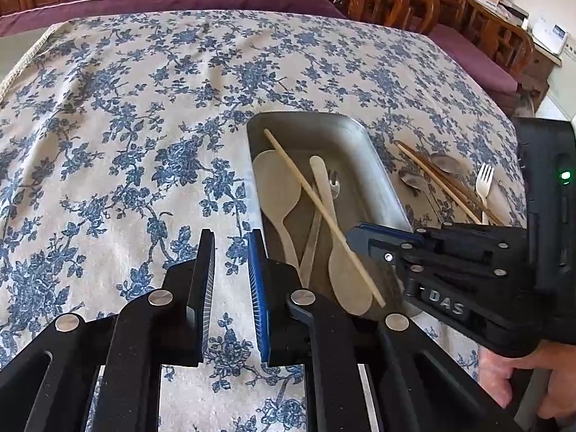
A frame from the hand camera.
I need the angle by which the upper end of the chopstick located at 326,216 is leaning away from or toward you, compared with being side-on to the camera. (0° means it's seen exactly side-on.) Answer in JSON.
{"direction": "away", "degrees": 7}
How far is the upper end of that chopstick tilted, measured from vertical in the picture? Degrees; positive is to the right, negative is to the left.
-34
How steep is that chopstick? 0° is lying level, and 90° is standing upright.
11 deg
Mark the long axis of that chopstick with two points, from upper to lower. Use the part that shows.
265,128 and 383,306
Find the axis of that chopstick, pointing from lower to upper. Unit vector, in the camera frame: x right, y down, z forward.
[-0.53, -0.83, 0.18]
